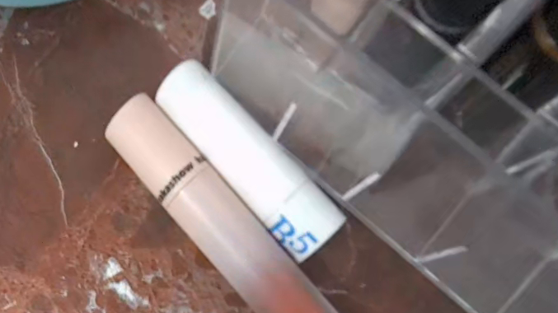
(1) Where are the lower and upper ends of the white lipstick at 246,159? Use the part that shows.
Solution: 324,244 and 168,74
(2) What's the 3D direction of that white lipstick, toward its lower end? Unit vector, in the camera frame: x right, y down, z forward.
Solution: [0.70, 0.71, -0.08]
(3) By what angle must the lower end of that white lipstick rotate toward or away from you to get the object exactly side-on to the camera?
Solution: turn it 7 degrees away from me
